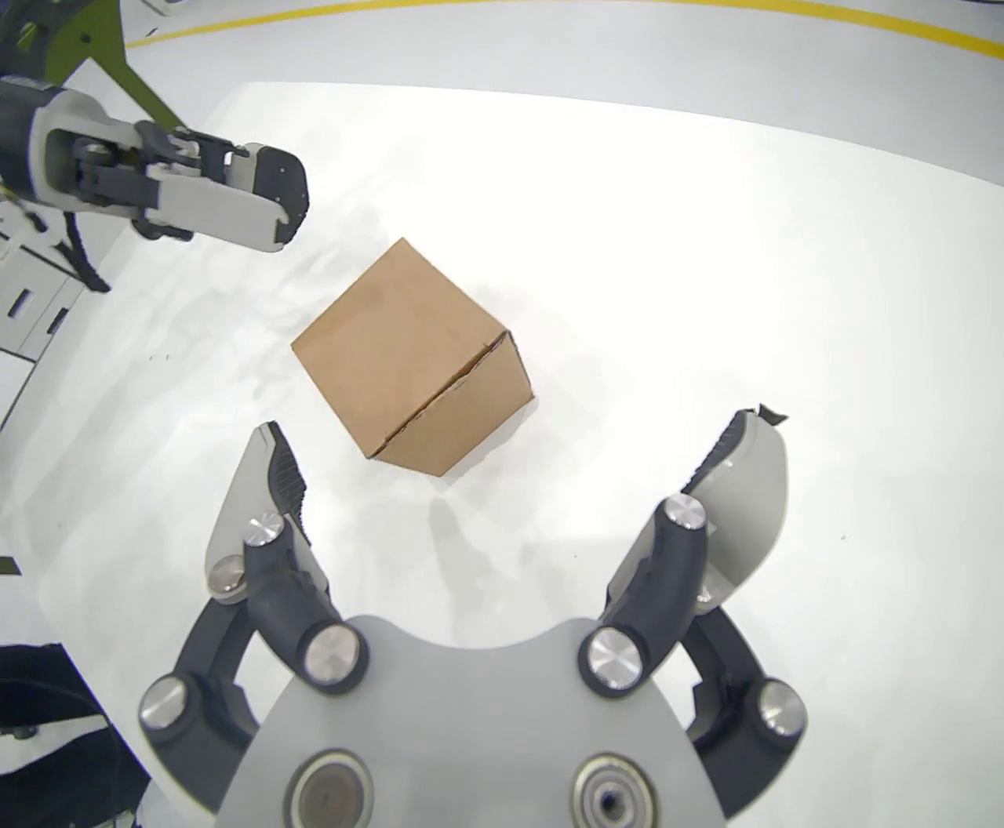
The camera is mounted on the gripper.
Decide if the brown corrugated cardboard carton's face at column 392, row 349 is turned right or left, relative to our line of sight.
left

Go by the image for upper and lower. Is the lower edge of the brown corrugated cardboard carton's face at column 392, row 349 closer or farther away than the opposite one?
closer

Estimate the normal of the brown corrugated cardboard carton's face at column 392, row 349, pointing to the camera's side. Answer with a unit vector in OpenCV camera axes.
(-0.23, -0.22, -0.95)

